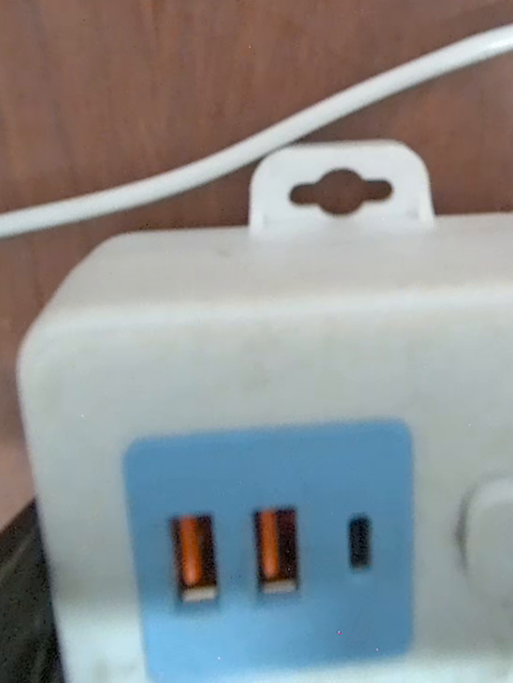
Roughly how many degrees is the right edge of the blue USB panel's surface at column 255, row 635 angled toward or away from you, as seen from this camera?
4° toward.

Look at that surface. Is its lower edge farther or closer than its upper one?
Farther.

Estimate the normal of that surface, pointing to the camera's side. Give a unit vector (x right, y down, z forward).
[-0.07, 0.47, -0.88]

